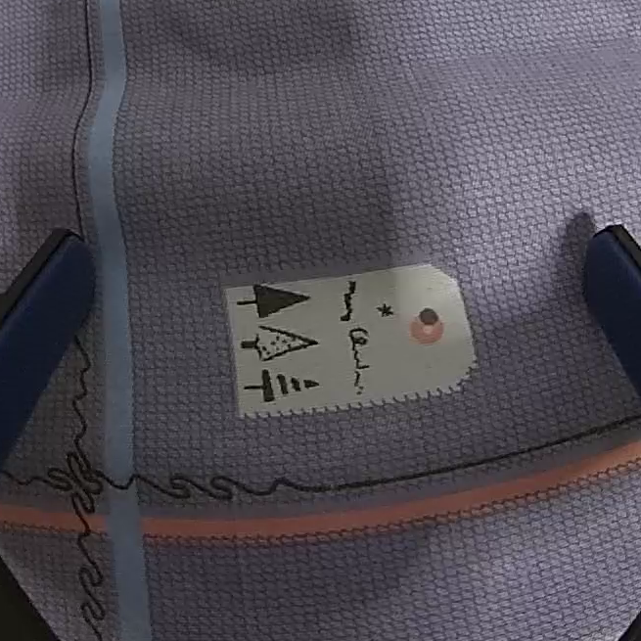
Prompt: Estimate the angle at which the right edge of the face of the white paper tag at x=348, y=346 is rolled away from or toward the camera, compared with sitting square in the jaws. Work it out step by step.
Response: Normal (right, down, forward): x=-0.04, y=-0.18, z=-0.98
Line between the fingertips: x=1.00, y=0.01, z=-0.02
Result: 1° toward

